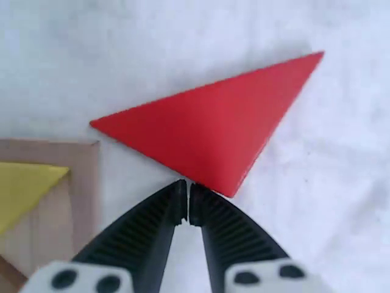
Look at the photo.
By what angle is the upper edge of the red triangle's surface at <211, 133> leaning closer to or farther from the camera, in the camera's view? 5 deg closer to the camera.
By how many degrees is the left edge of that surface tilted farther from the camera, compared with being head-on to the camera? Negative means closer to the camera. 4
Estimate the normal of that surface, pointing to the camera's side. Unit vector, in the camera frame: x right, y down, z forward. [-0.13, 0.13, -0.98]
